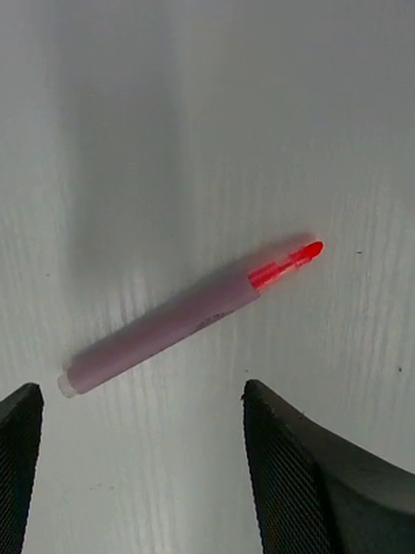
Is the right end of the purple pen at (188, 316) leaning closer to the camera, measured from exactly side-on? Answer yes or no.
yes
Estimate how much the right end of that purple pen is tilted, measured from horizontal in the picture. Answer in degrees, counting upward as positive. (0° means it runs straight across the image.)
28
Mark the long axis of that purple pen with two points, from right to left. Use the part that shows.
(322, 243) and (59, 386)
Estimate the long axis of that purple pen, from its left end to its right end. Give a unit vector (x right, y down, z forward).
(0.87, -0.48, -0.12)
